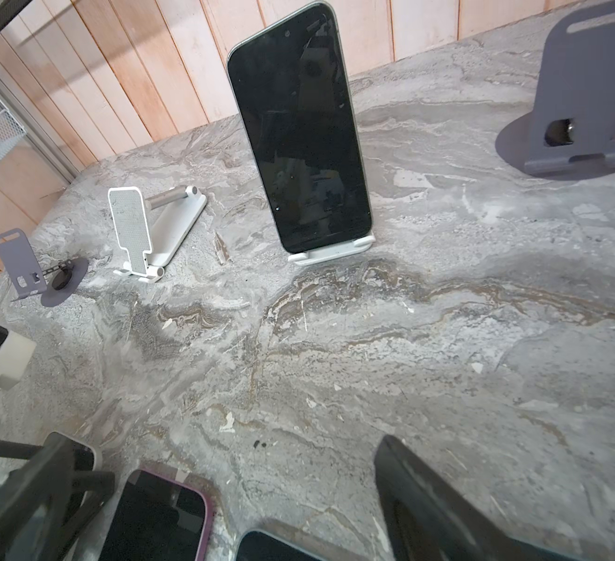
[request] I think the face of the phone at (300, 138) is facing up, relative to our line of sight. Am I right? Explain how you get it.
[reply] Normal (right, down, forward): [-0.03, 0.52, -0.85]
Result: no
